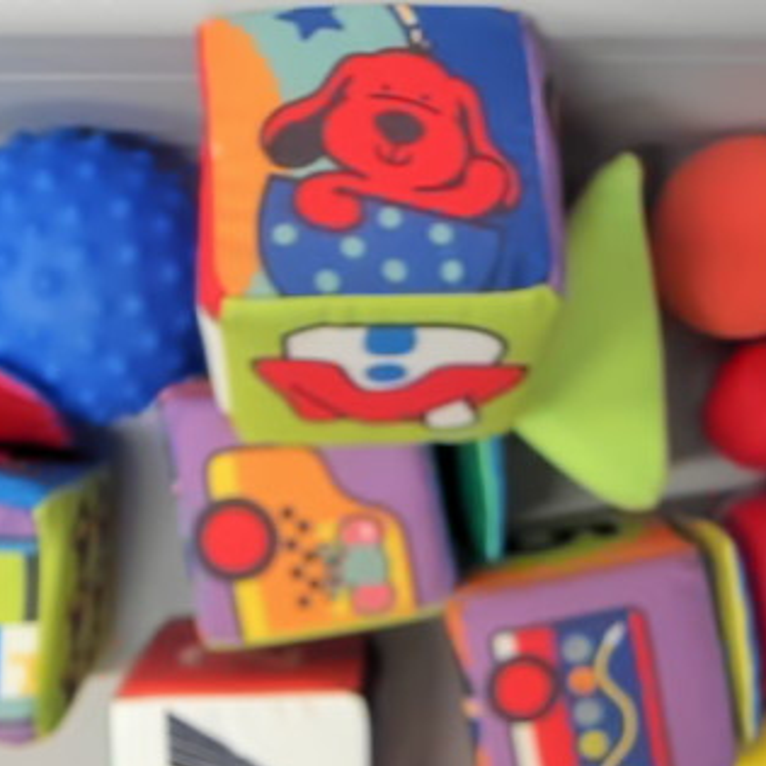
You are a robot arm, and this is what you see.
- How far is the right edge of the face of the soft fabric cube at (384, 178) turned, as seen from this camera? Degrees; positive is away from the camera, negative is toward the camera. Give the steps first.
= Normal (right, down, forward): x=0.07, y=-0.38, z=-0.92
Result: 5
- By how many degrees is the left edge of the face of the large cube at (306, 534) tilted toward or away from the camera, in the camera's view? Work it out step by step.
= Normal (right, down, forward): x=0.01, y=0.11, z=-0.99
Result: Away from the camera by 3 degrees.
